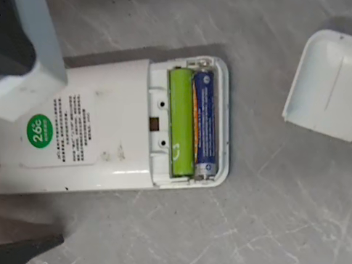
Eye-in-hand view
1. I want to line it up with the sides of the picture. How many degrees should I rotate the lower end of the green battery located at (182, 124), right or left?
Turn it left by 2 degrees
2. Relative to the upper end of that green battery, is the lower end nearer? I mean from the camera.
Yes
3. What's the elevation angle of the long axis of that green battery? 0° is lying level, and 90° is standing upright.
1 degree
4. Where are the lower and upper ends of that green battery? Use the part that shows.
(184, 177) and (180, 68)
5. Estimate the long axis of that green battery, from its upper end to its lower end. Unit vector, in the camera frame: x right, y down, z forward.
x=0.05, y=0.98, z=-0.17
